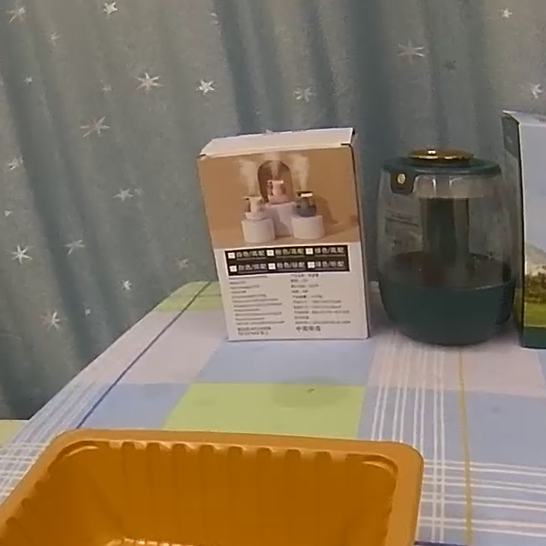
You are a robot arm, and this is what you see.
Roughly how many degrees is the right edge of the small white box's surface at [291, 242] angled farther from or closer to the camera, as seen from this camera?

Closer to the camera by 9°

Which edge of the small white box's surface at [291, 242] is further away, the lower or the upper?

The lower edge

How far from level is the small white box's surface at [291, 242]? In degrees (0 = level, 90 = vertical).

87°

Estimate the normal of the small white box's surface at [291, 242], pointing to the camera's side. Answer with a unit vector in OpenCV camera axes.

[-0.18, 0.29, -0.94]

